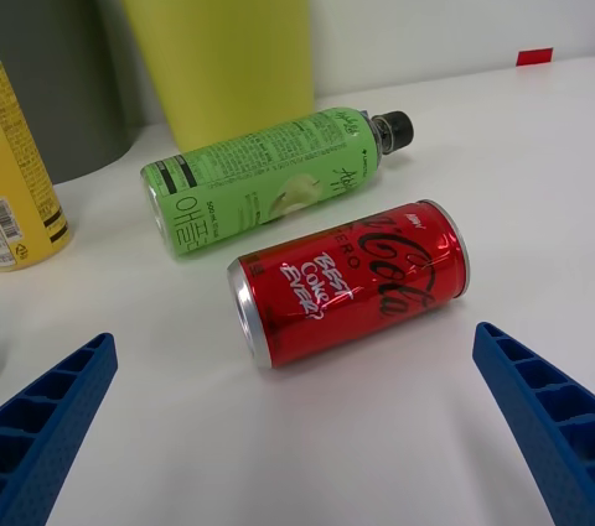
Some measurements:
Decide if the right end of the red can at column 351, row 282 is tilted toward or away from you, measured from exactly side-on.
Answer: Away
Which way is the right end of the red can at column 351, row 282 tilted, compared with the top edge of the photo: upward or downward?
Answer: Up
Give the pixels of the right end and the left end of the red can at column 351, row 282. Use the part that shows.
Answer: column 463, row 241 and column 241, row 322
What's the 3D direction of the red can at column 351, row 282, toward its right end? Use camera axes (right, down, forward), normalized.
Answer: x=0.93, y=-0.32, z=0.19
